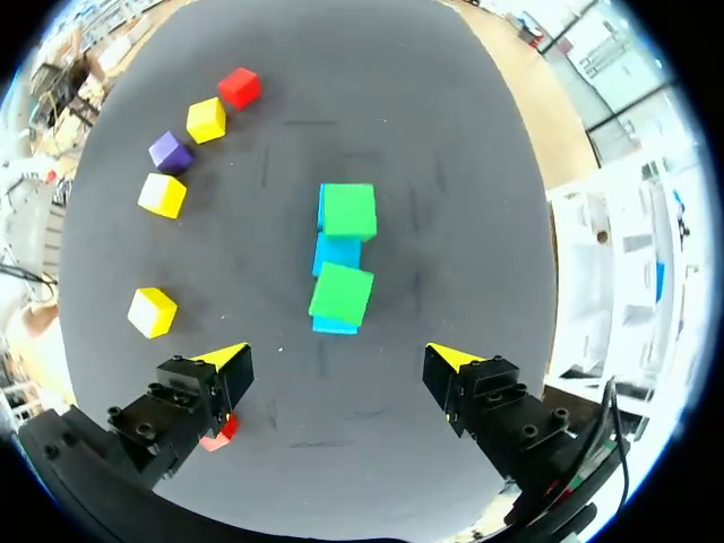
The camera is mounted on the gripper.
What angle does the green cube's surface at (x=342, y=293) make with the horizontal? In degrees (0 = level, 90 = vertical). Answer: 2°.
